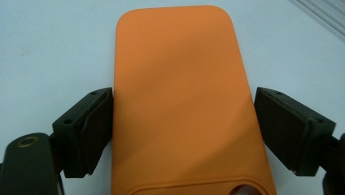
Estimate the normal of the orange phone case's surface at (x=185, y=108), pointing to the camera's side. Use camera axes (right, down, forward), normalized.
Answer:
x=0.01, y=-0.35, z=-0.94
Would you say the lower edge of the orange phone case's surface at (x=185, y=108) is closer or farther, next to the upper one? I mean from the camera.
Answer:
Closer
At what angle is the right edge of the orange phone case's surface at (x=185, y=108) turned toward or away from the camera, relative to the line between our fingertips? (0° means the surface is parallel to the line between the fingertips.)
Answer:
0 deg
